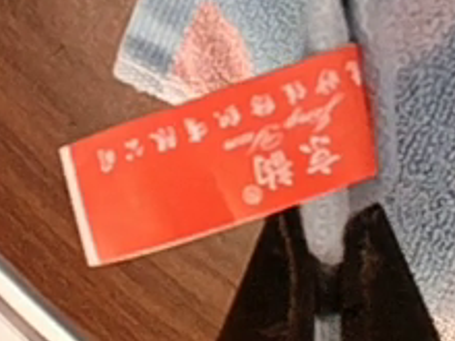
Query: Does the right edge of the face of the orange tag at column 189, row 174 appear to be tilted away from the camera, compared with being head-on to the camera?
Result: No.
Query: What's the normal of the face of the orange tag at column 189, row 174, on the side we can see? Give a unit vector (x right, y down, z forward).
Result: x=-0.16, y=0.14, z=-0.98
